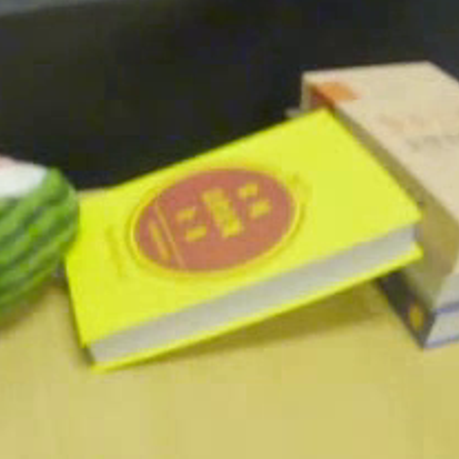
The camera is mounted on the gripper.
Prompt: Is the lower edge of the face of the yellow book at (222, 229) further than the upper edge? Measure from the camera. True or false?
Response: False.

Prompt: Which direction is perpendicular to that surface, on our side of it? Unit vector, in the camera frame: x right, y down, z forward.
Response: x=-0.18, y=-0.72, z=-0.67

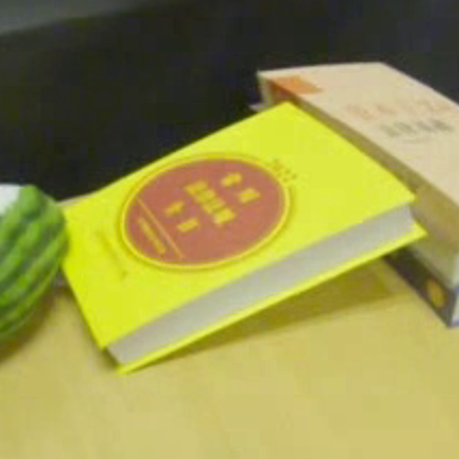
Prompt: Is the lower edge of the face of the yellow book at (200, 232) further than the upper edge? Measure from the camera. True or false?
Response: False.

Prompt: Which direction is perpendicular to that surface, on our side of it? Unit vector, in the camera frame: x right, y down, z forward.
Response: x=-0.29, y=-0.68, z=-0.68

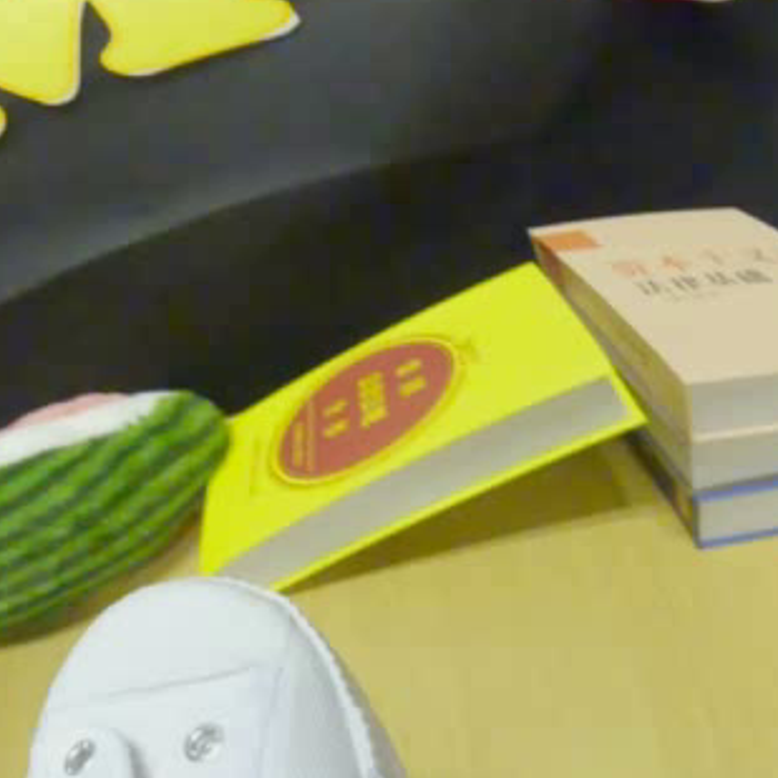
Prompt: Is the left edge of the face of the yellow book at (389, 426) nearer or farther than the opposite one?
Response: Farther.

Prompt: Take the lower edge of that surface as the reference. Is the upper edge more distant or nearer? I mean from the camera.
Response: More distant.

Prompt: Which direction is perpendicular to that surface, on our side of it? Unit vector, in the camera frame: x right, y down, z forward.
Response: x=-0.57, y=-0.68, z=-0.46

